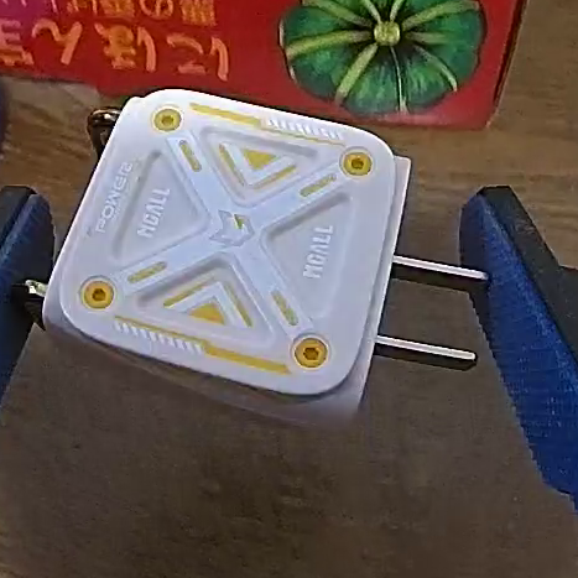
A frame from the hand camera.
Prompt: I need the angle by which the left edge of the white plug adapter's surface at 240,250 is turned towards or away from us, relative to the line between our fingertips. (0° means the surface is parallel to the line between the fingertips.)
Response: 0 degrees.

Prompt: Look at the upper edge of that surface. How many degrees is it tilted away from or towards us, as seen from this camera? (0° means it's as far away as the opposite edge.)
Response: 20 degrees away from us.

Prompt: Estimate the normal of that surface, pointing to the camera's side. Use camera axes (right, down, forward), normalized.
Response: [0.03, -0.29, -0.96]

